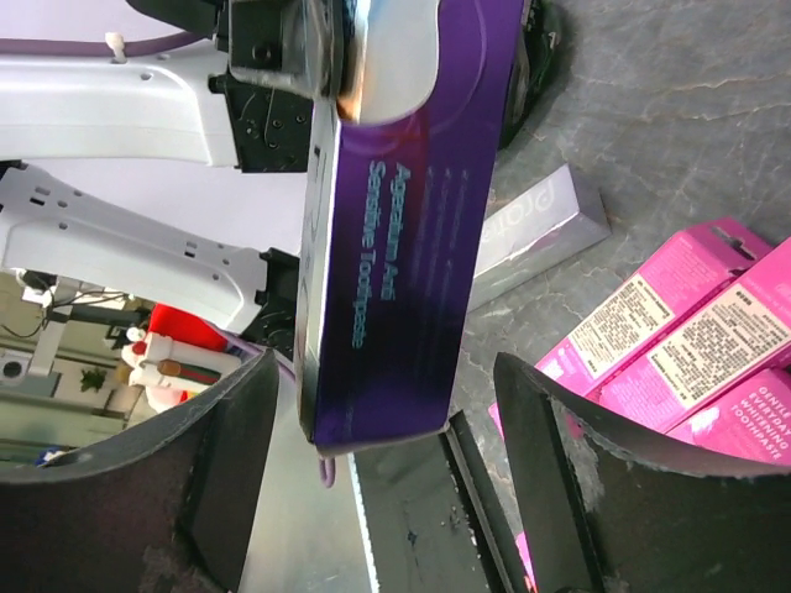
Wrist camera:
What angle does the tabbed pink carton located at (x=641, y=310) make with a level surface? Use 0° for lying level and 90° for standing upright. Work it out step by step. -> Ends: right (x=740, y=222); left (x=555, y=387)
Axis, left to right (right, down, forward): [0.56, -0.70, -0.44]
Up: [-0.79, -0.29, -0.54]
Result: 0°
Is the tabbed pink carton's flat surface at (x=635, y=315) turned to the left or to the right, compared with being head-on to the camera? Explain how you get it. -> Normal (right, down, forward): [-0.80, -0.30, -0.52]
Result: to the left
